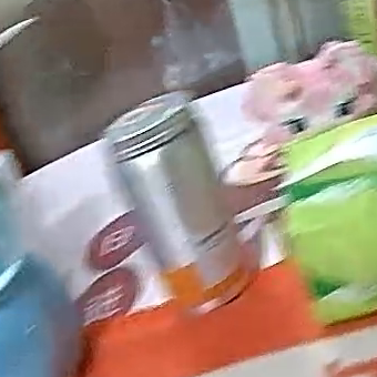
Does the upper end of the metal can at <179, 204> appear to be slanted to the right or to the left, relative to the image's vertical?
to the left
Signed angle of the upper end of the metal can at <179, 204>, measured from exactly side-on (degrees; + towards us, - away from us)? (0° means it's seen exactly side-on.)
19
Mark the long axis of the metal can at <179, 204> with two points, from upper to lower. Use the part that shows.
<145, 102> and <219, 304>
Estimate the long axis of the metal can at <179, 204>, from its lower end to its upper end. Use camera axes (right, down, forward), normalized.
x=-0.37, y=-0.88, z=-0.30
